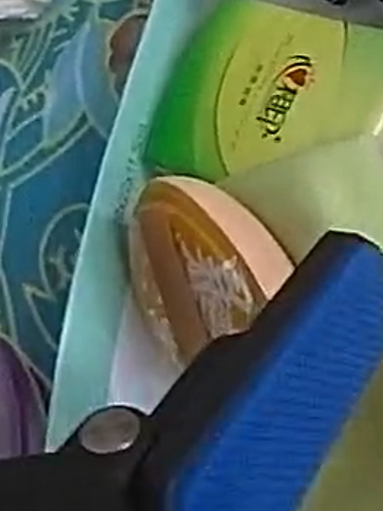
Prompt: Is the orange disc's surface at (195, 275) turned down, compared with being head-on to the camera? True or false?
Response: True.

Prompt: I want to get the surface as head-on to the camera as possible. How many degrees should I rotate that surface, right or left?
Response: Turn it right by 54°.

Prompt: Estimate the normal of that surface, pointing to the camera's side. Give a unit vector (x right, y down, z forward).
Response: x=-0.78, y=0.26, z=-0.56

